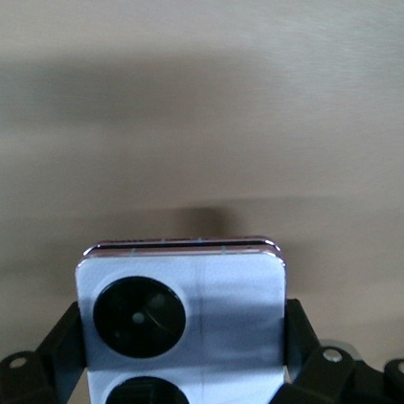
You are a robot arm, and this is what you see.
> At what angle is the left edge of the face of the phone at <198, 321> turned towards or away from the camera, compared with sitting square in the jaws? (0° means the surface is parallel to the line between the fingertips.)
Towards by 1°
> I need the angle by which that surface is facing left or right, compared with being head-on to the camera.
0°
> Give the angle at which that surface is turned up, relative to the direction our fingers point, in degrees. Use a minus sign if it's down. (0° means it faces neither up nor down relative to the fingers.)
-3
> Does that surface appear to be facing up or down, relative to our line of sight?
Down
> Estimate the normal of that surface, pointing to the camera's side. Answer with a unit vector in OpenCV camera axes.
[0.00, 0.24, -0.97]
